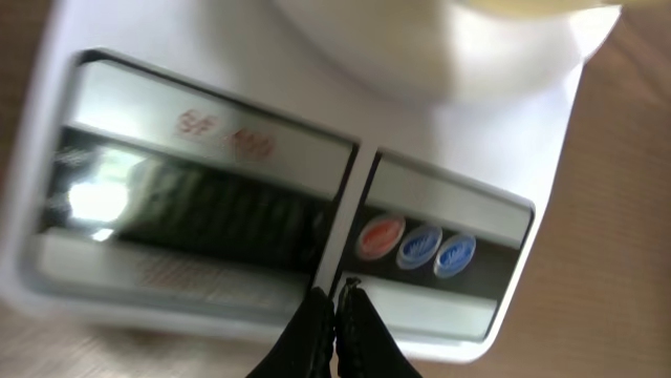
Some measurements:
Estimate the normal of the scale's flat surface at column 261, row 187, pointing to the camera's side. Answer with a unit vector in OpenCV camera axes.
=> (0.32, 0.18, -0.93)
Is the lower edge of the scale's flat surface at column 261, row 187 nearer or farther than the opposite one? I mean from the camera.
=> Farther.
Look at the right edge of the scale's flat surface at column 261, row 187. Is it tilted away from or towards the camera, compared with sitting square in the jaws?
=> Away.
